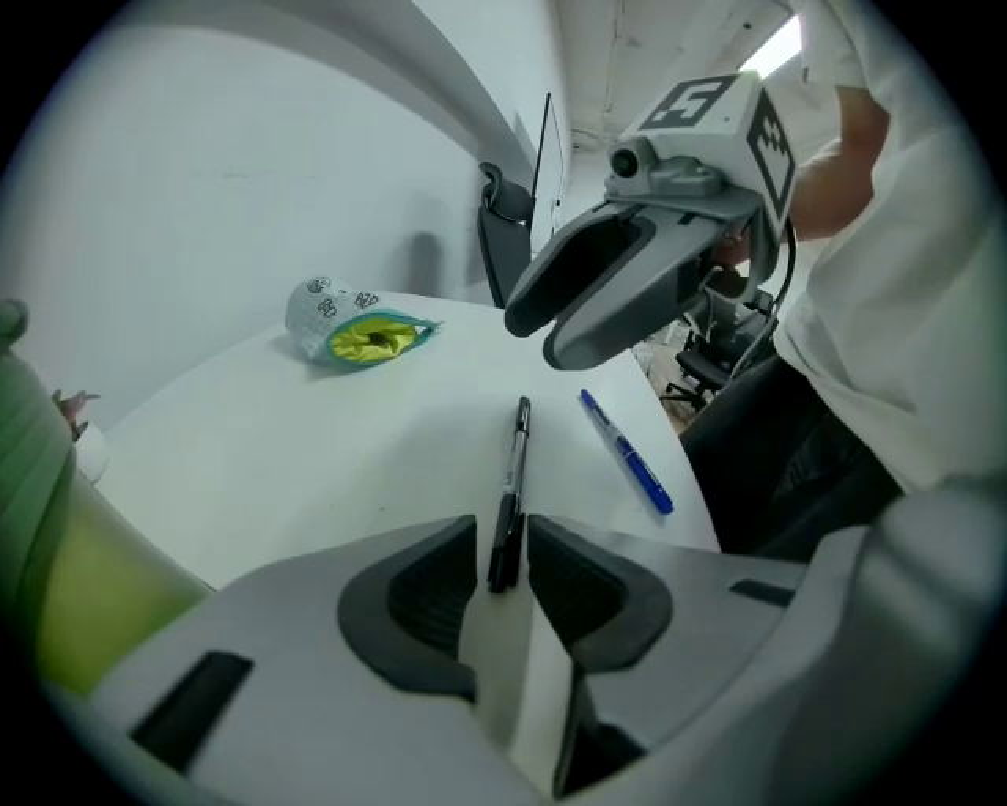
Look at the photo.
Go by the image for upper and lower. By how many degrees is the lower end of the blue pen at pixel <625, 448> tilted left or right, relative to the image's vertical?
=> Right by 36 degrees
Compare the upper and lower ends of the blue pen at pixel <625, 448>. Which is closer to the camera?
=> Lower
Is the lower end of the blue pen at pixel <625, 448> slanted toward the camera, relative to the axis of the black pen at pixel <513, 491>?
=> No
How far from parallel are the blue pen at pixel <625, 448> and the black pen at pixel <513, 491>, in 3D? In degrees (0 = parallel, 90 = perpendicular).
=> 16 degrees
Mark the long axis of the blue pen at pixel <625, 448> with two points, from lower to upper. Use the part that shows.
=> <669, 513> and <581, 390>
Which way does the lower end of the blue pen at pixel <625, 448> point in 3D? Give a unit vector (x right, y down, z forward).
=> x=0.15, y=0.56, z=-0.82
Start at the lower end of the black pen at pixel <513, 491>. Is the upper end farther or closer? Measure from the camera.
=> Farther
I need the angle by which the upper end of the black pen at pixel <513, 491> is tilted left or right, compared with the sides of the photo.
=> Right by 7 degrees
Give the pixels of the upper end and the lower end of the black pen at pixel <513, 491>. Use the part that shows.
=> <524, 397> and <499, 593>
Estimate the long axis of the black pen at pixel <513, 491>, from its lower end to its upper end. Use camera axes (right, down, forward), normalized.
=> x=0.14, y=-0.57, z=0.81
